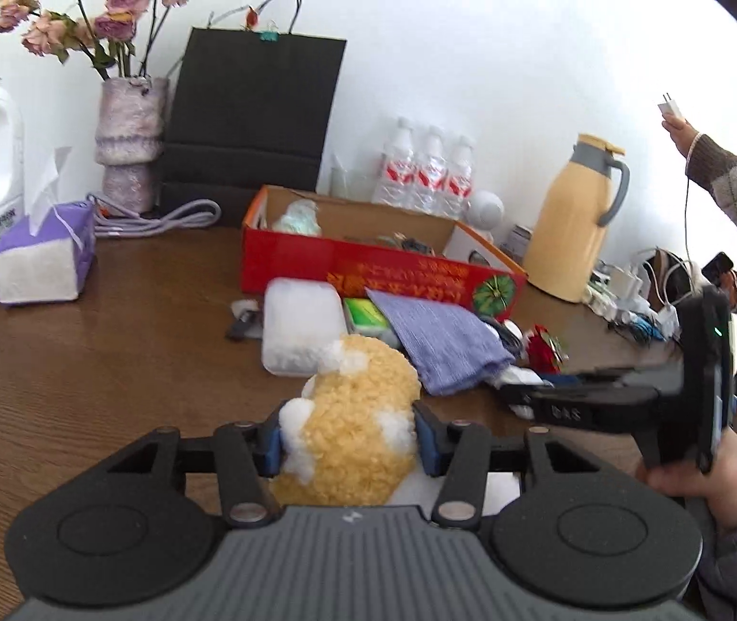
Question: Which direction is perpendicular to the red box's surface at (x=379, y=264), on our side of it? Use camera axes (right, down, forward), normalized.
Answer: [0.16, 0.53, -0.83]

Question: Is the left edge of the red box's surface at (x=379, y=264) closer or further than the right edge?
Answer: closer

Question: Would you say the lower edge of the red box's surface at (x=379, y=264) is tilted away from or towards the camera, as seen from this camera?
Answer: away

